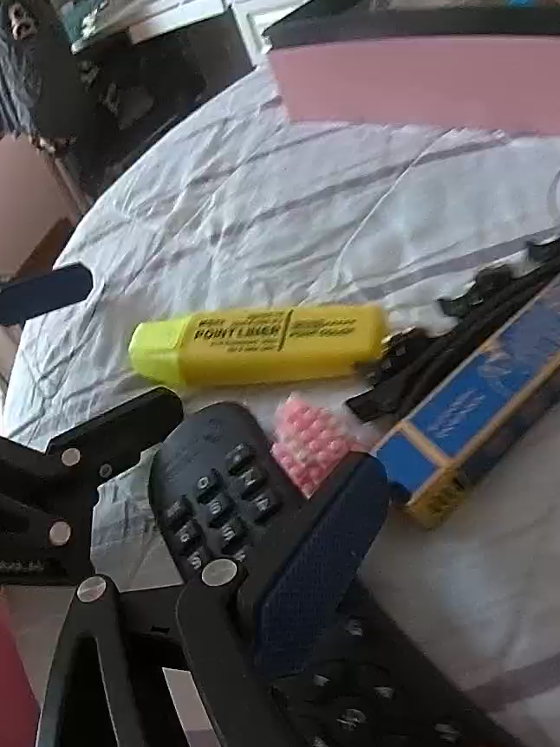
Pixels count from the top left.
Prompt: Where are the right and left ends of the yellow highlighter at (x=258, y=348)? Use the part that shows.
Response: (x=391, y=342) and (x=128, y=354)

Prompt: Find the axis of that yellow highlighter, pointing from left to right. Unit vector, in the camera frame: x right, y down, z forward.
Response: x=0.87, y=-0.04, z=-0.49

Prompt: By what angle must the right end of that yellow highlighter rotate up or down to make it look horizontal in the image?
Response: Turn it 3° down.

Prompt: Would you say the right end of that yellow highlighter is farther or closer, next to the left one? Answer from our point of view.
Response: Closer.

